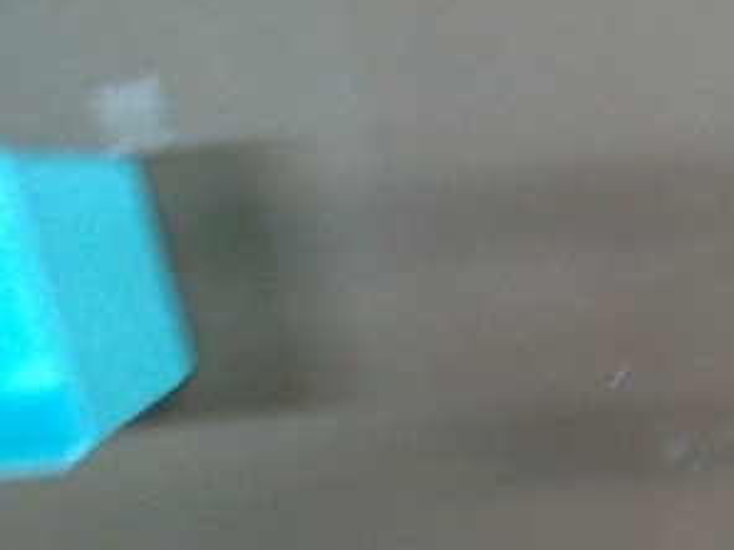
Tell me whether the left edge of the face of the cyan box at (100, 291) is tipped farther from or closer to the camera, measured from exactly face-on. closer
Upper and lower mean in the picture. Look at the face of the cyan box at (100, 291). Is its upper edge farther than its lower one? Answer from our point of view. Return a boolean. true
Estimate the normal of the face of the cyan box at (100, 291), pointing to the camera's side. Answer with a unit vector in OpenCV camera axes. (0.91, -0.10, -0.40)
